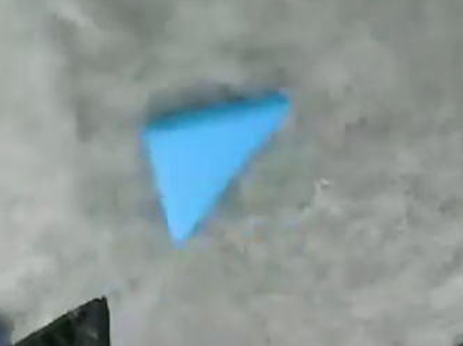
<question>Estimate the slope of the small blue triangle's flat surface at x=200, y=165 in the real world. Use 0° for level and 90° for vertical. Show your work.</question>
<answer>Normal (right, down, forward): [0.13, 0.50, -0.86]
Up: [0.09, 0.49, -0.87]
Result: 3°</answer>
